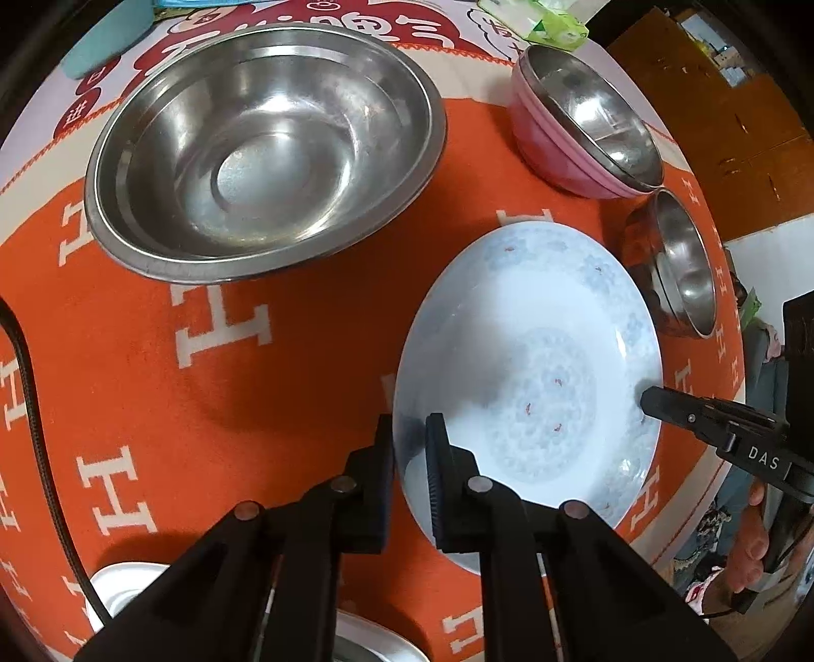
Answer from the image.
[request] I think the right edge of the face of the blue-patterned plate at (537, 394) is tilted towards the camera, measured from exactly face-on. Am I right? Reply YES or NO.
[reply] NO
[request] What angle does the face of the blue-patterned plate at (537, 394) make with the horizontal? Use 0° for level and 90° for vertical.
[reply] 2 deg
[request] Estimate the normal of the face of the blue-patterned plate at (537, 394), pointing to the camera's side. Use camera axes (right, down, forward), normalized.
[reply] x=0.27, y=-0.11, z=-0.96
